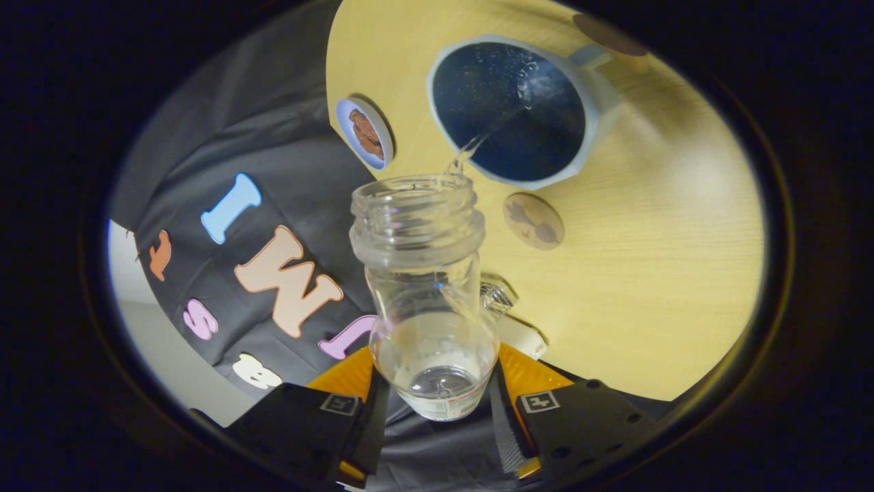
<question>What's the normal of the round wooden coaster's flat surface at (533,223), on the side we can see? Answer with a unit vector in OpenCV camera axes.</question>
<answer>(-0.75, 0.56, -0.35)</answer>
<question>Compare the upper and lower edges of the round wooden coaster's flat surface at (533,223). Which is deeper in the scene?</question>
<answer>Lower</answer>
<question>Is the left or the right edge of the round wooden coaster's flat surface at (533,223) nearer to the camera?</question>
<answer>Right</answer>
